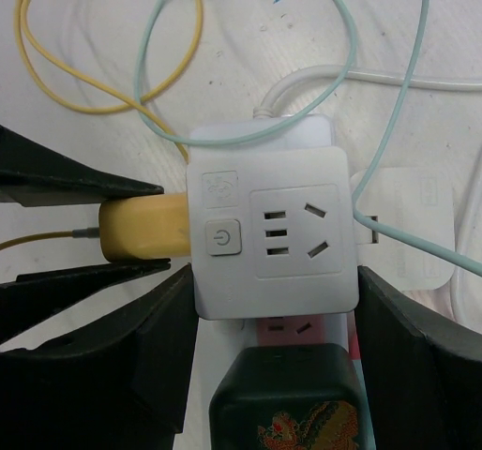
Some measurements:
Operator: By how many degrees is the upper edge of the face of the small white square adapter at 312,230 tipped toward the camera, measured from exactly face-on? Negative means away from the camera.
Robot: -1
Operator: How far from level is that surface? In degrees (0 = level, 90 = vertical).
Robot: 1°
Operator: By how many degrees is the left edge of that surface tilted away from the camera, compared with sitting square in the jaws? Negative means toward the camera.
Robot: 6
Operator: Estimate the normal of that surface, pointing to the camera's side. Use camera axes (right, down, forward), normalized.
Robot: [-0.22, -0.03, -0.97]
